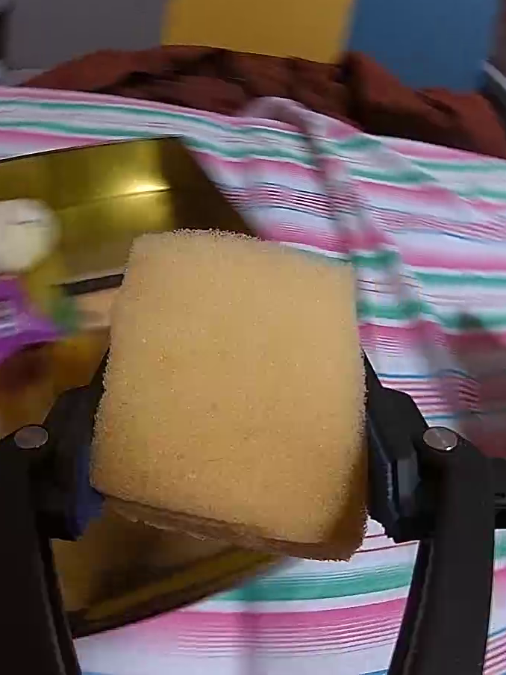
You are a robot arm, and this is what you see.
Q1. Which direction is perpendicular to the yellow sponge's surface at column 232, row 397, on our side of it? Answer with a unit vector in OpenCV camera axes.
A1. [0.11, -0.44, -0.89]

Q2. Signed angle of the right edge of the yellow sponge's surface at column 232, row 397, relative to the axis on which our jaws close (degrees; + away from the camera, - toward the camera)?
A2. 4

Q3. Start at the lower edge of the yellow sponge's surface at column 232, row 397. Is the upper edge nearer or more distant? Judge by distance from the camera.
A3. More distant.

